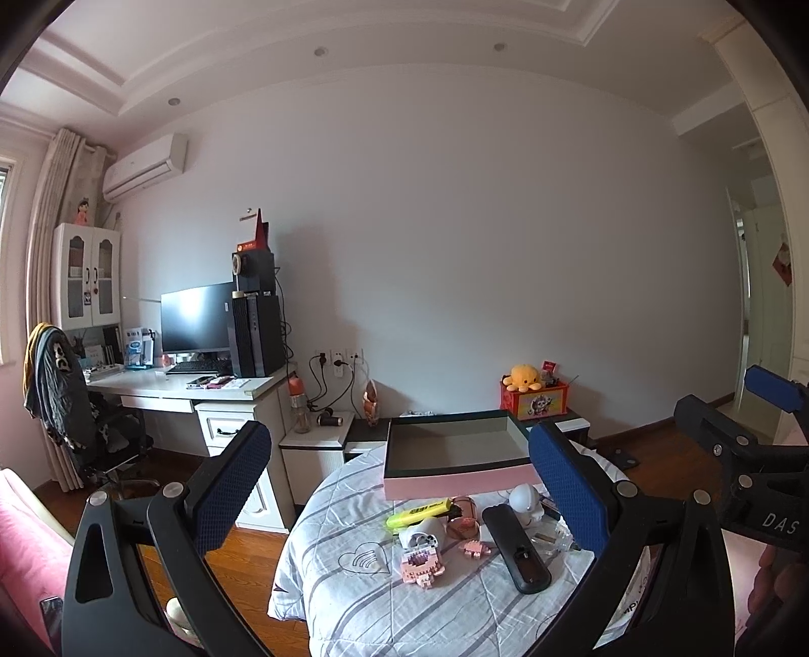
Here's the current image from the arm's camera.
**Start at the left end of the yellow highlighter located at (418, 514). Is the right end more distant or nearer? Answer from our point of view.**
Nearer.

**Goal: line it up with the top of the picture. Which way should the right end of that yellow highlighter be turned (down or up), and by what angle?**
Turn it down by 18°.

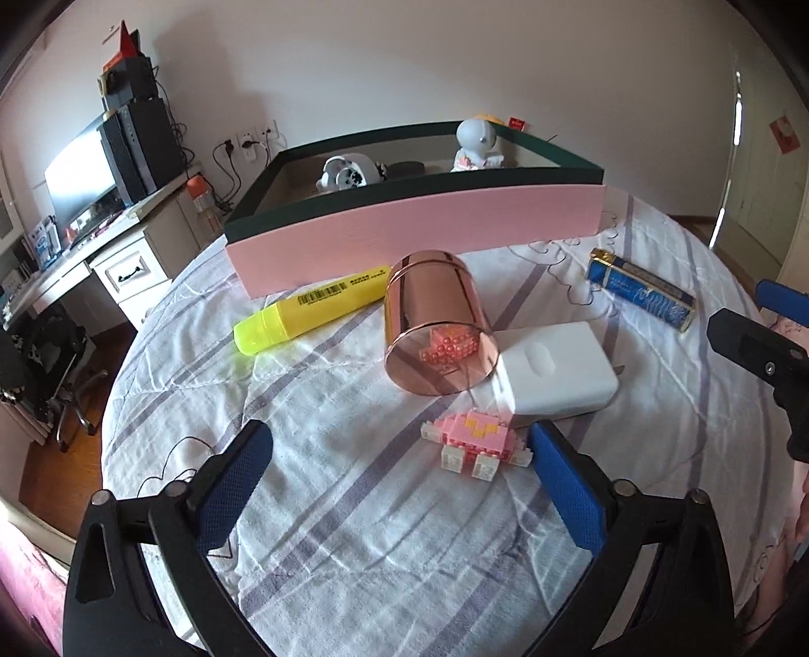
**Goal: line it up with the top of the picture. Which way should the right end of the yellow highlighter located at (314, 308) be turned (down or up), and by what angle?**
Turn it down by 23°.

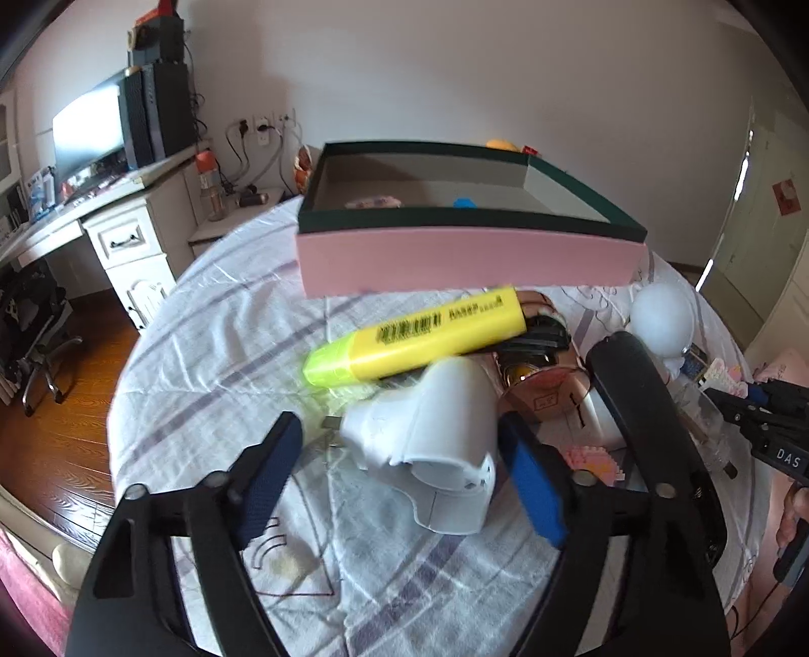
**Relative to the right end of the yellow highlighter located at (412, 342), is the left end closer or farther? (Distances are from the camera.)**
Farther.

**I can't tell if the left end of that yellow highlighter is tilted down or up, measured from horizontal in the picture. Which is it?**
Down.

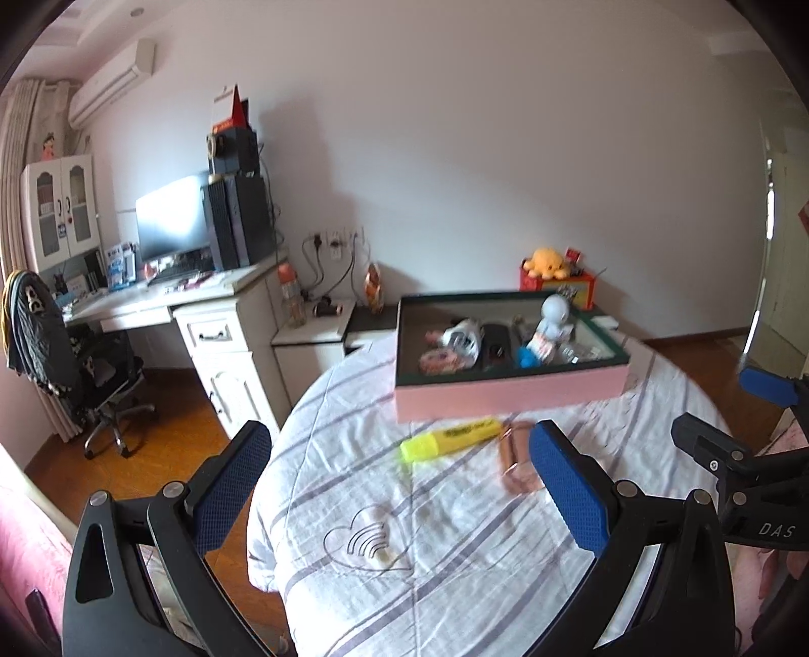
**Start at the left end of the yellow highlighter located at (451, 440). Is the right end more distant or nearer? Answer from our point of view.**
More distant.

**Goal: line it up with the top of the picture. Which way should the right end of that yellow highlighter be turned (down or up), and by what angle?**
Turn it down by 17°.

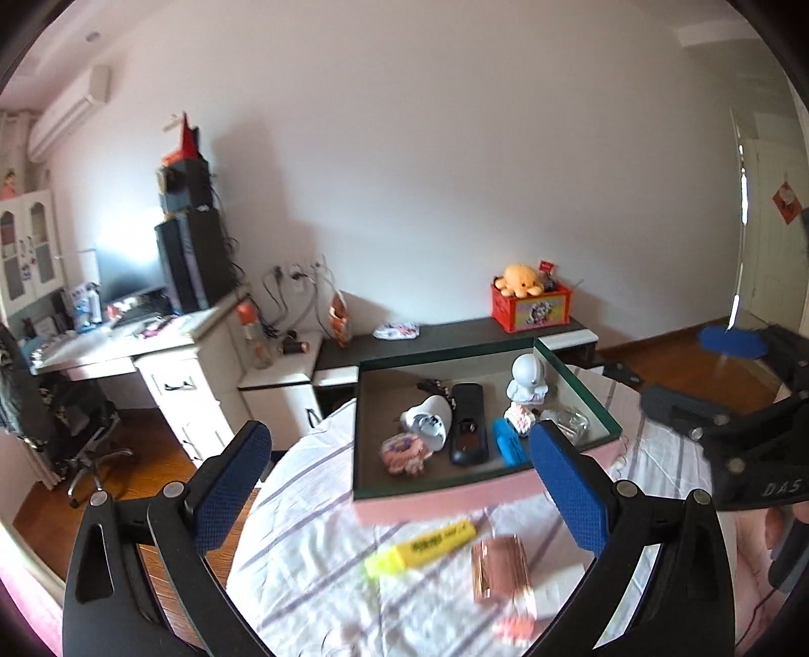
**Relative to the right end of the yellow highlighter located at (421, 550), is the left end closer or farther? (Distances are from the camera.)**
Closer.

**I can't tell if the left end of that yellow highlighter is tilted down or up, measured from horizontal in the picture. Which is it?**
Down.

